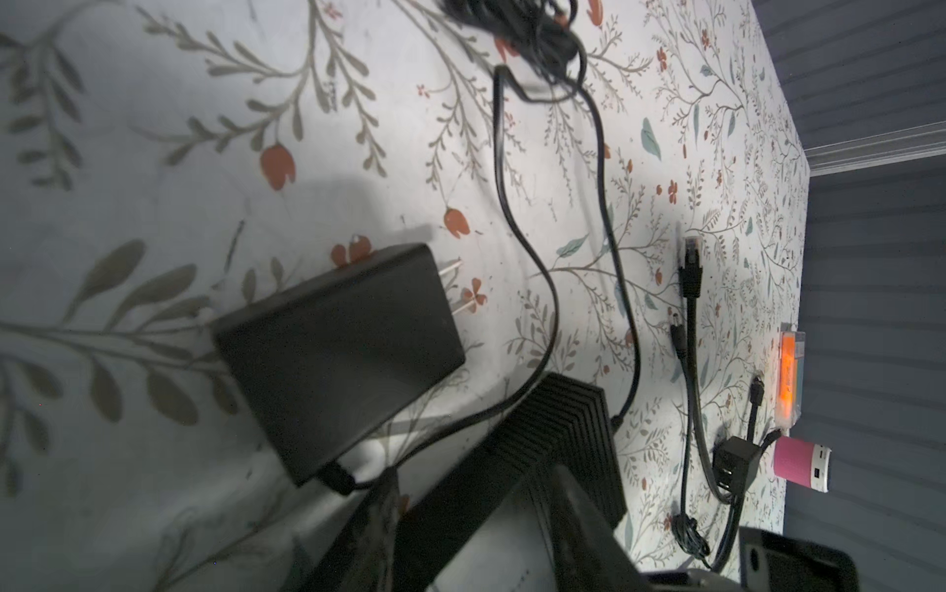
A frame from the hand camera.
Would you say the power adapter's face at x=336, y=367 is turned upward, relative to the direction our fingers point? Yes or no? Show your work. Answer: Normal (right, down, forward): (0.61, 0.05, -0.79)
Fingers: (-0.01, -0.45, 0.89)
Result: Yes
